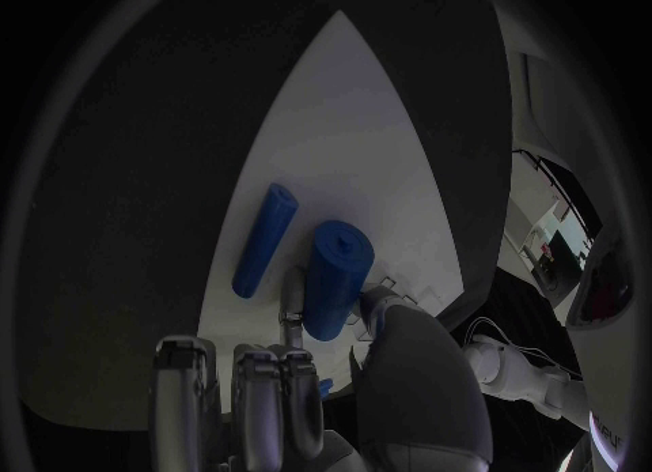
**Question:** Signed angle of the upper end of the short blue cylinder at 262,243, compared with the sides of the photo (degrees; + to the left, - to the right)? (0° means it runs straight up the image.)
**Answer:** -24

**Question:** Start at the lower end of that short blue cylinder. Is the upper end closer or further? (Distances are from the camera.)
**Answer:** Closer.

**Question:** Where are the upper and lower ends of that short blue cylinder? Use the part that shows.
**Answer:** 287,191 and 241,296

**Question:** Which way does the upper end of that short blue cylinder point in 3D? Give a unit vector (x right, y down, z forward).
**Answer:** (0.60, -0.74, -0.31)

